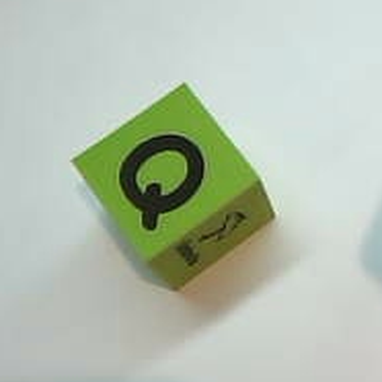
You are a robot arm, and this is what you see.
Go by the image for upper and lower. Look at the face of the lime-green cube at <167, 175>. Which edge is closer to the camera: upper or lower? The lower edge
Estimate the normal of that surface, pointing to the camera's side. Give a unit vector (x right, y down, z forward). (-0.21, -0.30, -0.93)
